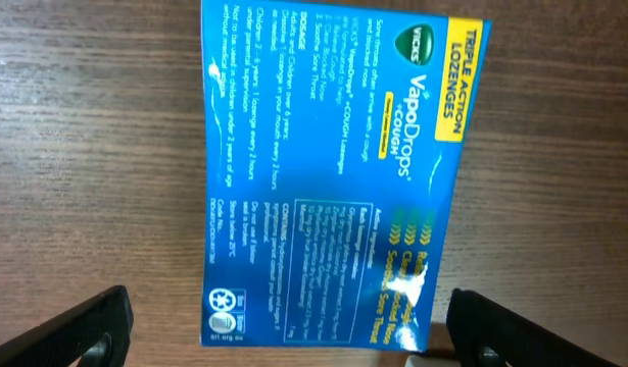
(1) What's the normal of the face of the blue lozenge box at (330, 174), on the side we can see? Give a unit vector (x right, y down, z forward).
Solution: x=0.10, y=0.23, z=-0.97
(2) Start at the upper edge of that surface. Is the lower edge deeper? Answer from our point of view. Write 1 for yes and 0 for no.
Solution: 1
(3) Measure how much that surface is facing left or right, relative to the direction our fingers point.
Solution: 4° right
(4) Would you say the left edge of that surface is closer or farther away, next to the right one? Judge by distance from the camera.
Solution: closer
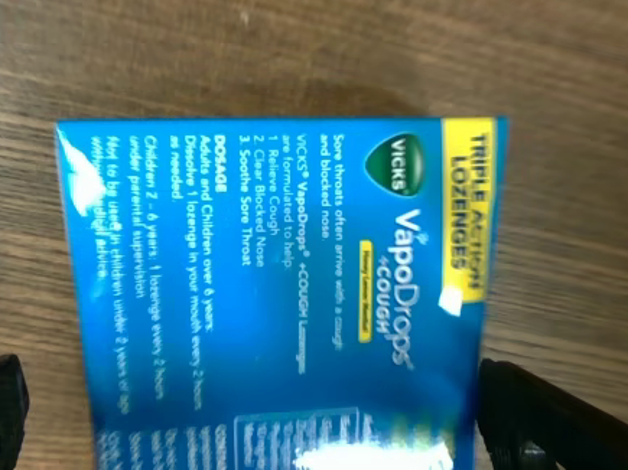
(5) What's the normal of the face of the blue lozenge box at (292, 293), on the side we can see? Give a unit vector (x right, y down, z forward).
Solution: x=0.22, y=0.19, z=-0.96
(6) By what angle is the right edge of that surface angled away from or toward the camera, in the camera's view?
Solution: 11° away
